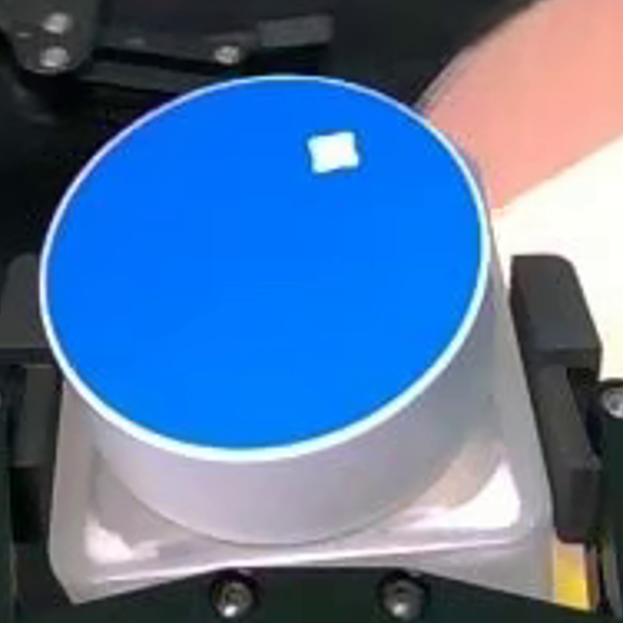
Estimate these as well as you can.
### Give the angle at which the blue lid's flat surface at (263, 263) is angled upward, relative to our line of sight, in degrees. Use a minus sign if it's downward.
38

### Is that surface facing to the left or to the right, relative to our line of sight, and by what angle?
11 deg to the left

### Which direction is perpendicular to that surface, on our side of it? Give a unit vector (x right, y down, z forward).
(-0.13, -0.58, -0.80)

